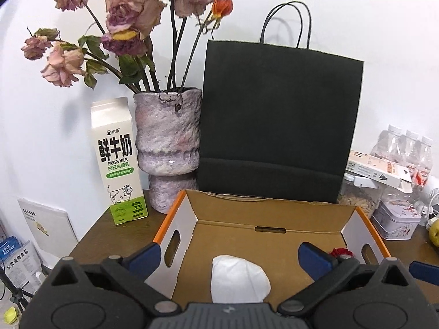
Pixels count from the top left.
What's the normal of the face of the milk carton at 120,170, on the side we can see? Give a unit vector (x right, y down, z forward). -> [0.49, 0.33, -0.80]
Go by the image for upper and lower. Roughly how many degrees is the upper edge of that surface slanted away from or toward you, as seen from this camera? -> toward me by 20 deg
